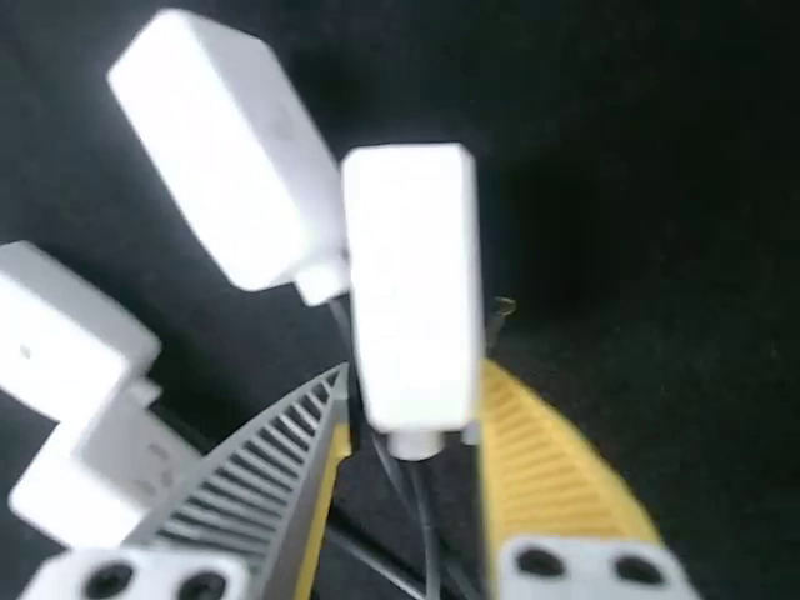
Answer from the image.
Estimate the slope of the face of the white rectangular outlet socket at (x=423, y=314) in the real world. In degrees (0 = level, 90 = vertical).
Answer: 11 deg
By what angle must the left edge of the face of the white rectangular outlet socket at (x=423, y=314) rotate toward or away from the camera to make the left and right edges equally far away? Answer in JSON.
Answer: {"turn": "away", "degrees": 3}
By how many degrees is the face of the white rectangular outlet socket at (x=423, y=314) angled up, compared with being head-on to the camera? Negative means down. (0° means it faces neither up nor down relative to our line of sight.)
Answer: -16
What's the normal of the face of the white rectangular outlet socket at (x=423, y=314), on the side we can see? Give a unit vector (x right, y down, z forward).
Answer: [0.02, 0.25, -0.97]
